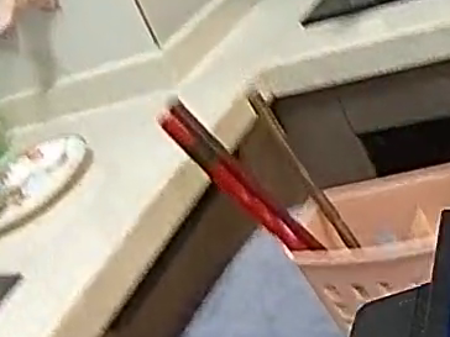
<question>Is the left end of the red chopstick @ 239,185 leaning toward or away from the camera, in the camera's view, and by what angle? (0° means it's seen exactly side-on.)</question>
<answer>Toward the camera by 14°.</answer>
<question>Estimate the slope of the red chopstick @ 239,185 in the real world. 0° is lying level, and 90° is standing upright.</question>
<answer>73°.</answer>
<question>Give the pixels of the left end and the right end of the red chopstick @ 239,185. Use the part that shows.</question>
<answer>166,110 and 314,257</answer>
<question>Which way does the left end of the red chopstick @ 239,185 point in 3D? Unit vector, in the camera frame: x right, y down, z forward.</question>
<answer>[-0.70, -0.69, -0.21]</answer>
